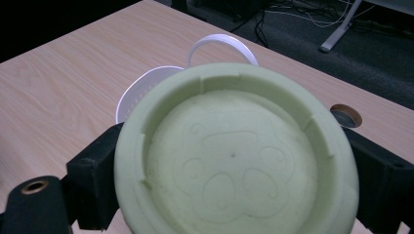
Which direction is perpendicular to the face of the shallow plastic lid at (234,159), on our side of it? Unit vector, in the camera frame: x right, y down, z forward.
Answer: x=0.01, y=-0.43, z=-0.90
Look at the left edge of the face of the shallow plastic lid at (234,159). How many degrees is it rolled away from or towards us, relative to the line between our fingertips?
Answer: 0°.
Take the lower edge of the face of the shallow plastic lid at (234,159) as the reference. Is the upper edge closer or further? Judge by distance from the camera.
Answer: Further.
